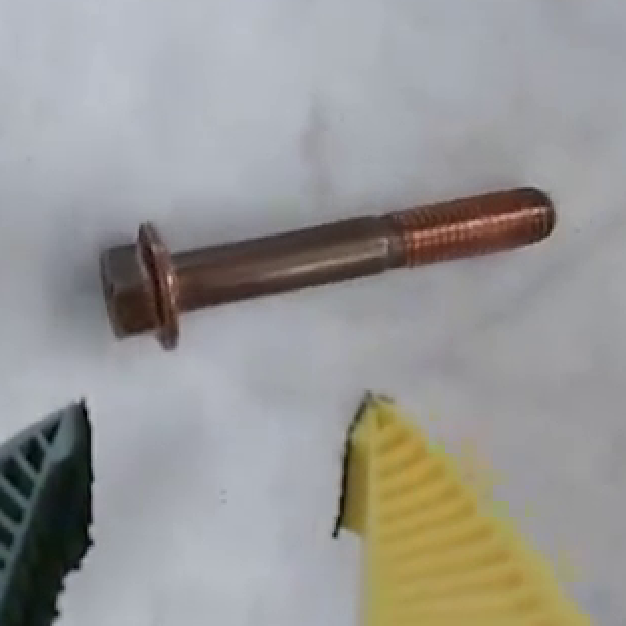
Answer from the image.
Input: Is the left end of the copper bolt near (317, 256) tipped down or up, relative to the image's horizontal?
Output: down
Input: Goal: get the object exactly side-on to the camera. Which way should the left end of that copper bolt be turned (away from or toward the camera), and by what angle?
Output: turn it away from the camera by 17°
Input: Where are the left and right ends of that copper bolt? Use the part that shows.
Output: (103, 297) and (555, 212)
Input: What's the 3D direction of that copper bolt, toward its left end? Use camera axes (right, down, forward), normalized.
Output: x=-0.95, y=0.19, z=-0.26
